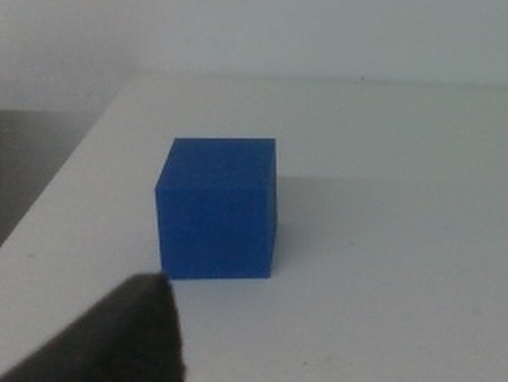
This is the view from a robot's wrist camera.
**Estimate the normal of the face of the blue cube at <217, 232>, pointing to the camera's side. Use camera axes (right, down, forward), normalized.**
[-0.13, 0.53, -0.84]

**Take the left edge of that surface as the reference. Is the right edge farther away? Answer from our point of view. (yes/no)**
no

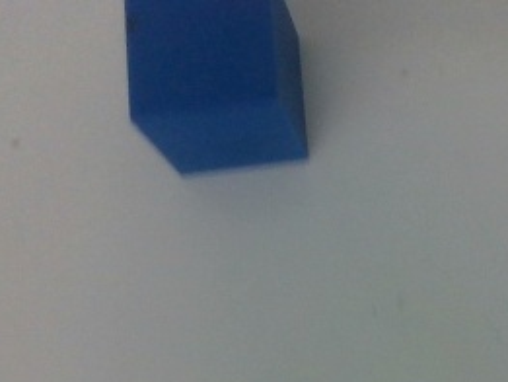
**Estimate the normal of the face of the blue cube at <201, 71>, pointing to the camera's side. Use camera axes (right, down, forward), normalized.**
[-0.29, -0.32, -0.90]

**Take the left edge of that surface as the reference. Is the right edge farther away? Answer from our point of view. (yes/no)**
no

